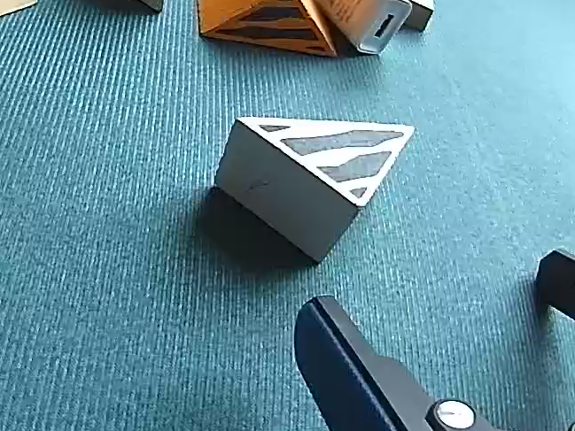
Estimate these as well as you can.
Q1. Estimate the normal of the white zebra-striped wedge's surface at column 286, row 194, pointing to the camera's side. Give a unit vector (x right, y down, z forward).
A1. [-0.50, 0.59, -0.64]

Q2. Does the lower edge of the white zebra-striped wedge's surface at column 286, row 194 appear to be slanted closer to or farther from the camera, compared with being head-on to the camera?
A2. farther from the camera

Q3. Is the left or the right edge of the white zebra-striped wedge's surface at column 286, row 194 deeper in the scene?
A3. the left edge

